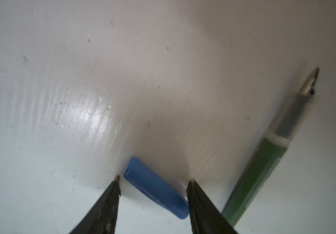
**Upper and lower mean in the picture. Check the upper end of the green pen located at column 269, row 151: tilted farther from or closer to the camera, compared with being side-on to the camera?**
closer to the camera

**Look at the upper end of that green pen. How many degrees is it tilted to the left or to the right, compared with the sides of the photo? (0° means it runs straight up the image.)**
31° to the right

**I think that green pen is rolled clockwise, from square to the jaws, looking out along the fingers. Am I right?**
yes

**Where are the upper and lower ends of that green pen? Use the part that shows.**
column 320, row 68 and column 227, row 221

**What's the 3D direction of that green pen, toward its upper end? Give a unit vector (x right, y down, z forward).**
x=0.34, y=-0.91, z=-0.25

